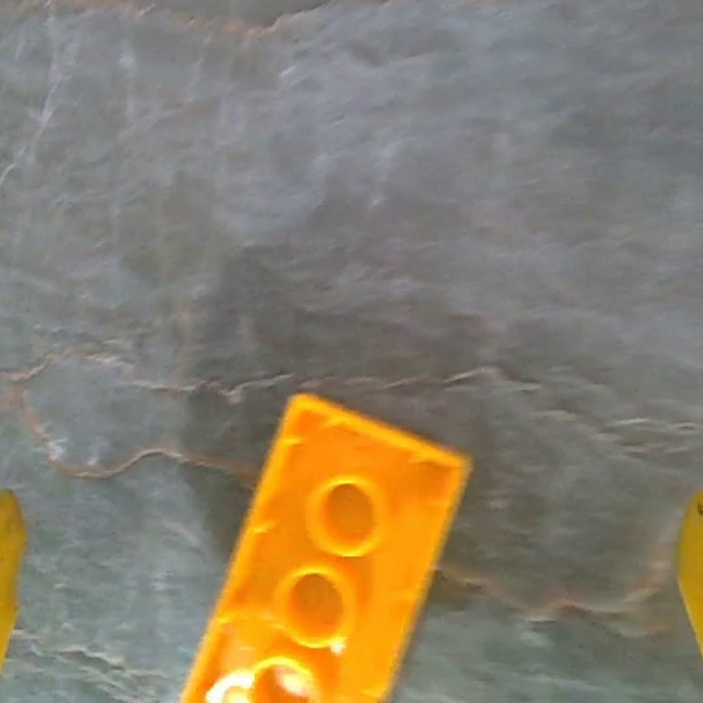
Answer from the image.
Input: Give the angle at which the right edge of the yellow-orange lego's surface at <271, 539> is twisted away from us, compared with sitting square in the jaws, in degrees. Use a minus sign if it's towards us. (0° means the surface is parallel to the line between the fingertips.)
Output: -12
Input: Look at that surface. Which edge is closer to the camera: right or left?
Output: The right edge.
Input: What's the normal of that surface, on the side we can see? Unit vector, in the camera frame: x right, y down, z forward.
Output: (-0.21, -0.03, -0.98)
